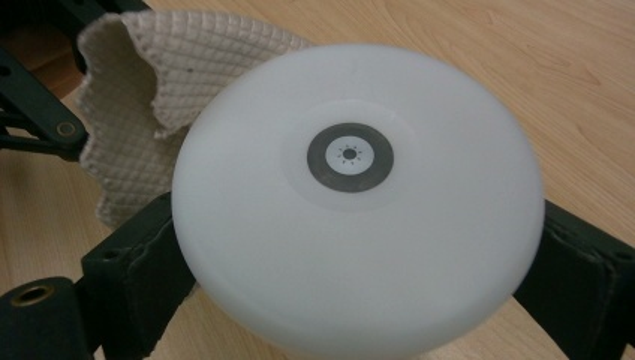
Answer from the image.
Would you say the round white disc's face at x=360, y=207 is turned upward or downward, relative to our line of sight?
Up
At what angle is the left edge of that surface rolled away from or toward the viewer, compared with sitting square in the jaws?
1° away
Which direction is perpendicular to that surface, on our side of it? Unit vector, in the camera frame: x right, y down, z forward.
[-0.01, -0.45, -0.89]
